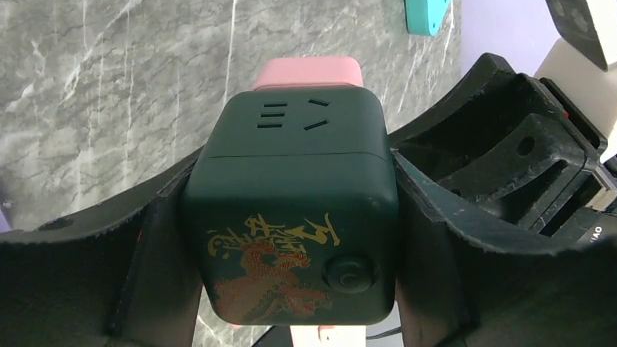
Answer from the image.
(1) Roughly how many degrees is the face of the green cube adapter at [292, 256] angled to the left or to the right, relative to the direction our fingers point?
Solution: left by 3 deg
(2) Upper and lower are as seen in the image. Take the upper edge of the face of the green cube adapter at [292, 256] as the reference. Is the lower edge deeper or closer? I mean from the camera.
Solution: deeper
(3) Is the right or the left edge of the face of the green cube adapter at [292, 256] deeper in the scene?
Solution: left
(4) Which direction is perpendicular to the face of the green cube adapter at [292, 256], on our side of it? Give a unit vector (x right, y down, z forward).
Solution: (-0.08, 0.54, -0.84)
